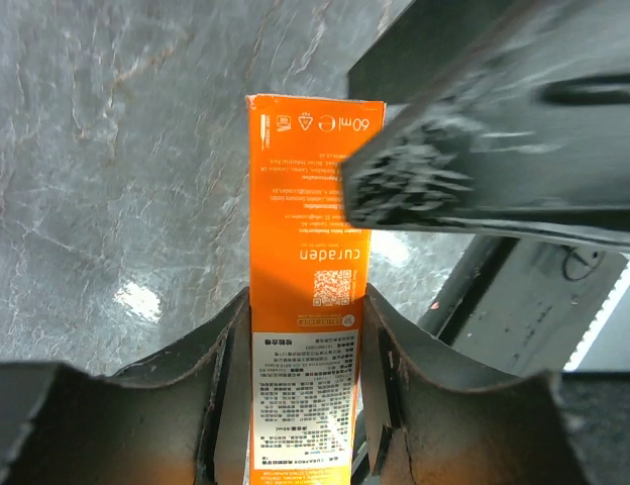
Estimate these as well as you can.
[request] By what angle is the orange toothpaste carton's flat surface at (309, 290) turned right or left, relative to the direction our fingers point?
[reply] right by 9 deg
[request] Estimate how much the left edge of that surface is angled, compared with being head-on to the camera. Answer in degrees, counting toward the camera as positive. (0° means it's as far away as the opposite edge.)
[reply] 8
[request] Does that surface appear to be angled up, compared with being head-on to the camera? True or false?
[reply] false
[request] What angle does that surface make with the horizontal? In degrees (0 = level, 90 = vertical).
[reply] 11 deg
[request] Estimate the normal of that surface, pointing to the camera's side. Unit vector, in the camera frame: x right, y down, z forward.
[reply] (0.14, 0.25, -0.96)
